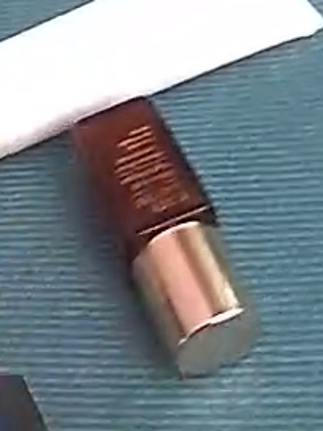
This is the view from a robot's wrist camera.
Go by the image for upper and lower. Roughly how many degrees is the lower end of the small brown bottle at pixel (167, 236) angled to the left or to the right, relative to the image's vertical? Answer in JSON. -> {"direction": "right", "degrees": 23}
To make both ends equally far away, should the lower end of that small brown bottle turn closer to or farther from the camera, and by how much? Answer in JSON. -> {"turn": "farther", "degrees": 31}
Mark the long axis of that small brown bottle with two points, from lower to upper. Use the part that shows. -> (221, 367) and (109, 107)
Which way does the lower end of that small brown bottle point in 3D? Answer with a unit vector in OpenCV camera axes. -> (0.35, 0.78, -0.52)
